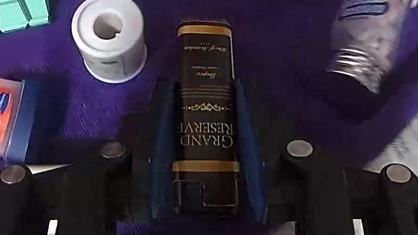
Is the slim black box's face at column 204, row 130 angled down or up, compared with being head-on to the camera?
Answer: Up.
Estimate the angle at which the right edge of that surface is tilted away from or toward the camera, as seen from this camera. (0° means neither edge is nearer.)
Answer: 5° away.
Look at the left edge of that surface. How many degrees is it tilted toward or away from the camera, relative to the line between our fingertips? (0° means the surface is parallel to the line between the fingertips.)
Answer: 4° toward.
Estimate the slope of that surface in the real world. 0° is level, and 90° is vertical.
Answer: 5°.
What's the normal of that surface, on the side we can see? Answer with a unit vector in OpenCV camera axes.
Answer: [0.10, -0.29, -0.95]
